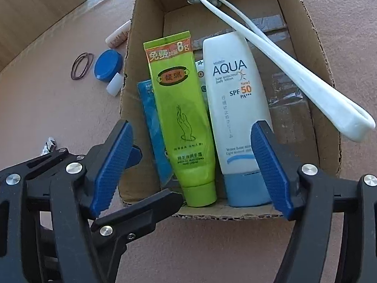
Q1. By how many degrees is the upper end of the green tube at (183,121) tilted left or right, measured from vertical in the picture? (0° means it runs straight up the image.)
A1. Left by 12°

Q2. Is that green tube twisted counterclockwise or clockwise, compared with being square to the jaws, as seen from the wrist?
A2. Counterclockwise

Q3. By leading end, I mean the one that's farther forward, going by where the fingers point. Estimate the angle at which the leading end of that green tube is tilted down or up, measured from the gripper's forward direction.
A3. Up by 54°

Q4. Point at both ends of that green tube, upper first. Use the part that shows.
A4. (166,35) and (202,206)

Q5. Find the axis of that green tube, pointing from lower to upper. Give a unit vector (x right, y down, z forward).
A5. x=-0.21, y=-0.98, z=0.04

